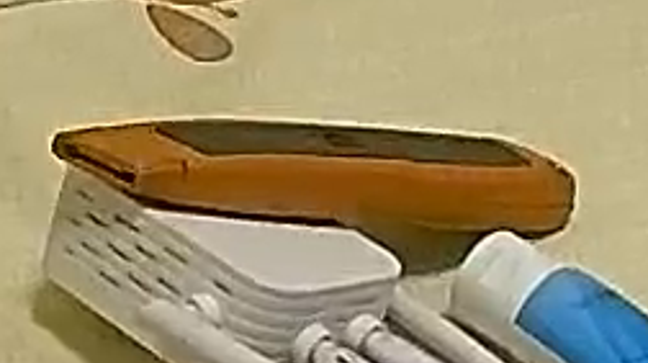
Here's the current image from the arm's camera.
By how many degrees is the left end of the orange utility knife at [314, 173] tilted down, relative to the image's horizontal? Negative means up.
-5
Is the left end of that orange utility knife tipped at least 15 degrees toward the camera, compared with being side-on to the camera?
Yes
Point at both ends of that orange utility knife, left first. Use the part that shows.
[54, 151] and [574, 198]
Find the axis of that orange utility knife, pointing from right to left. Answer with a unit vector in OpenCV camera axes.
[-0.90, -0.08, -0.43]
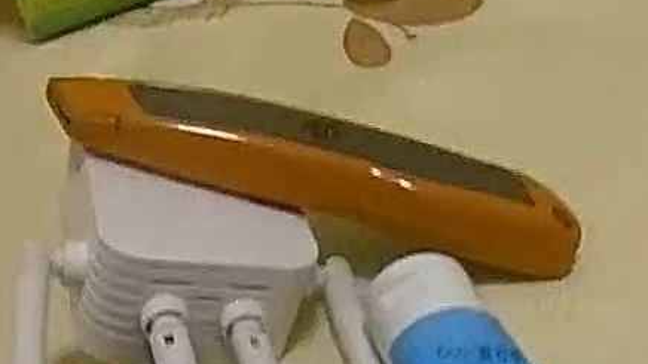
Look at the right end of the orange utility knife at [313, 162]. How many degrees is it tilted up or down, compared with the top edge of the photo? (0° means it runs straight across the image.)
15 degrees down
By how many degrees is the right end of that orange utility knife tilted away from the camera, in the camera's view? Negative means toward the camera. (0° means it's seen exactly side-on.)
-3
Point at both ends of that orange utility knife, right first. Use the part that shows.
[580, 245] and [42, 99]
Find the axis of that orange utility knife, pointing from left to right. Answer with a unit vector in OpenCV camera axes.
[0.96, 0.28, -0.03]
